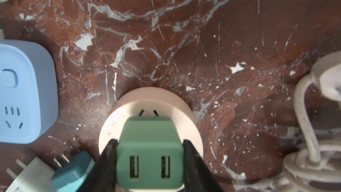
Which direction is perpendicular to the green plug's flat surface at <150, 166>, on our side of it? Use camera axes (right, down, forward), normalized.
x=0.15, y=0.17, z=-0.97
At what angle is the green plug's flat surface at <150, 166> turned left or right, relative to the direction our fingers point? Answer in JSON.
{"direction": "none", "degrees": 0}
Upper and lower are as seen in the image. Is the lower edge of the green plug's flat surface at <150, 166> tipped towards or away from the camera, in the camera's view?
Away
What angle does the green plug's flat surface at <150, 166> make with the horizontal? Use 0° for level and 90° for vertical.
16°
